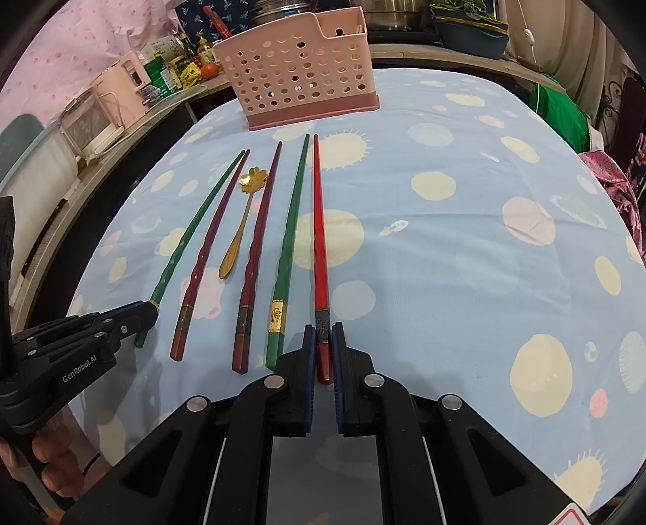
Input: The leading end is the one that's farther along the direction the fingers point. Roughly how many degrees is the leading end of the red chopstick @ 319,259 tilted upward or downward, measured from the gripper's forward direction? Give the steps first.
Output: Ends: upper 315,134; lower 324,384
Axis, lower to upper (right, down, forward): (-0.04, -0.81, 0.59)
Fingers: (0.00, -0.22, 0.98)
Result: up by 41°
